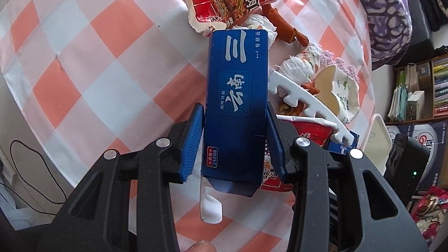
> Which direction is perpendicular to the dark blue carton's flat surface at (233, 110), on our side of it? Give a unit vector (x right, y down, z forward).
[-0.18, 0.06, -0.98]
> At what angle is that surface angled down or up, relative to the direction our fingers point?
31° up.
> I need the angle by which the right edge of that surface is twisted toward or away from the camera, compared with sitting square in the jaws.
8° toward the camera.
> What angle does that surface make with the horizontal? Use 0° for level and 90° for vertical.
30°.
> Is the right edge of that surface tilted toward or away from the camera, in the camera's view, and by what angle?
7° toward the camera.
